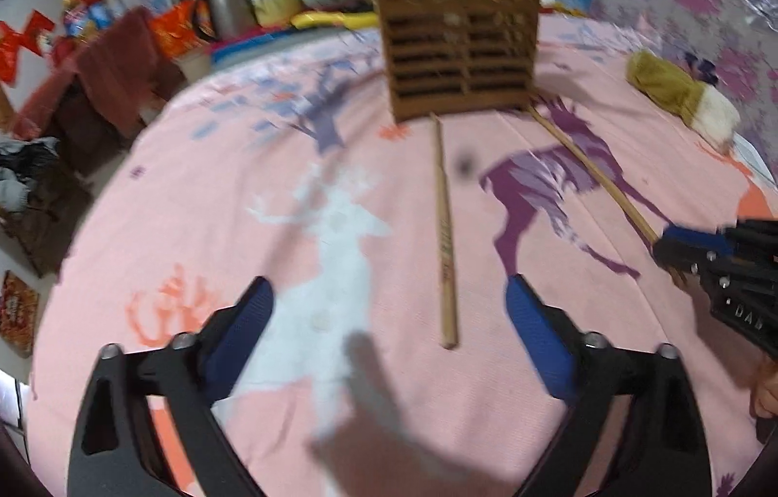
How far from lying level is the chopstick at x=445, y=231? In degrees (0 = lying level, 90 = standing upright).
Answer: 0 degrees
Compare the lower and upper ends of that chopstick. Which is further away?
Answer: upper
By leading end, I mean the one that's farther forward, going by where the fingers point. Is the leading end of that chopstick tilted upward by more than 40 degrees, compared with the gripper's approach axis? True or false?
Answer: false
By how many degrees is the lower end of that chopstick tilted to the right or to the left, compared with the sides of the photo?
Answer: 4 degrees right
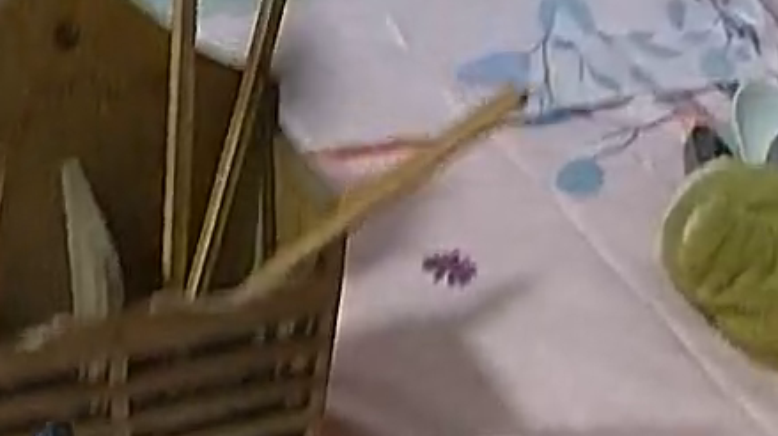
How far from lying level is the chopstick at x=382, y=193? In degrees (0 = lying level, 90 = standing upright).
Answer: 51 degrees
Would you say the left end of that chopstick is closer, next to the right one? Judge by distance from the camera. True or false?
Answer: false
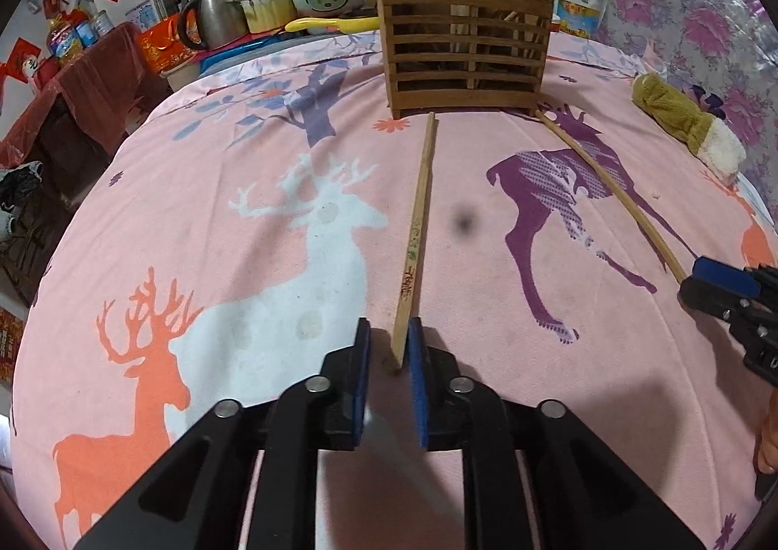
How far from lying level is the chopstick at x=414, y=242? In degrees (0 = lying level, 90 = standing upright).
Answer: 1 degree
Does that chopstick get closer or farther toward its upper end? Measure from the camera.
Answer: farther
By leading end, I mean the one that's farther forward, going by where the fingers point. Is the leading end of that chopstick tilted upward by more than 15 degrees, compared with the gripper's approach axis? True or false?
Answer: true
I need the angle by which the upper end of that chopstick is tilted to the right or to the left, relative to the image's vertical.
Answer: 8 degrees right
